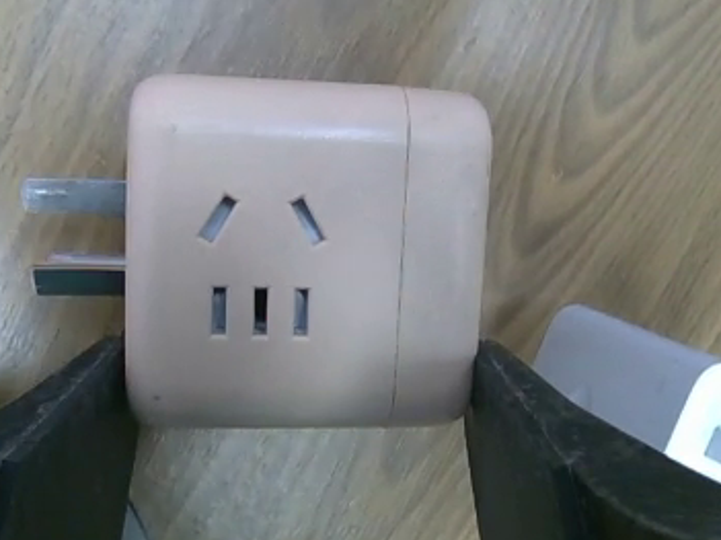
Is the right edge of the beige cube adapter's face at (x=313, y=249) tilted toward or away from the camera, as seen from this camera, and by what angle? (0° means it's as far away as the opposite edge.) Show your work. Normal (right, down, forward): (0.16, 0.13, -0.98)
Result: 6 degrees away from the camera
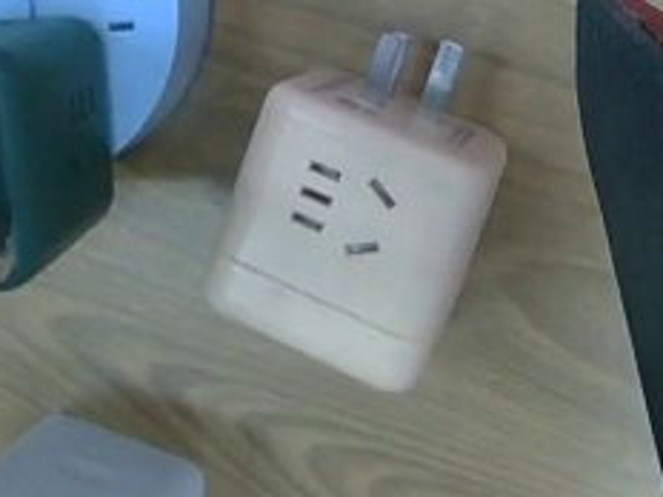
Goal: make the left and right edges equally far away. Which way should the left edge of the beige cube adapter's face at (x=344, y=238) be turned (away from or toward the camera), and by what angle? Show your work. Normal (right, down, forward): (-0.23, 0.21, -0.95)
Result: turn it 13 degrees toward the camera
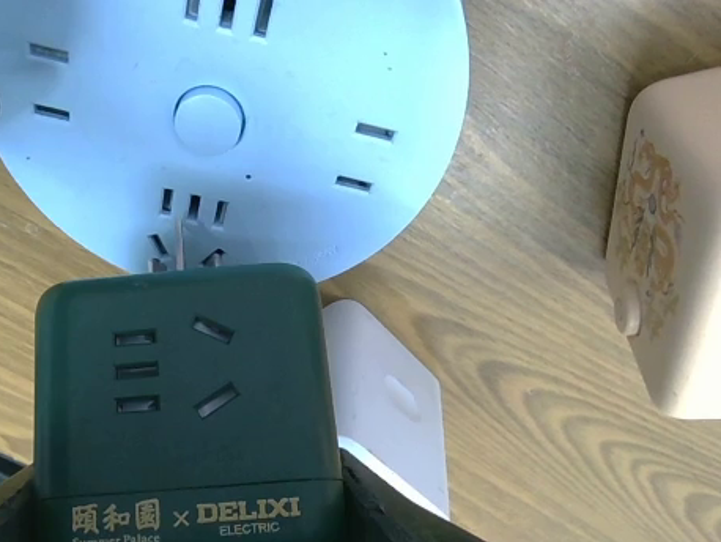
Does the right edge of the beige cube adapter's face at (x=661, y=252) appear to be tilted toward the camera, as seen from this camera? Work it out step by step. Normal (right, down, forward): (-0.99, 0.11, 0.08)
Result: yes
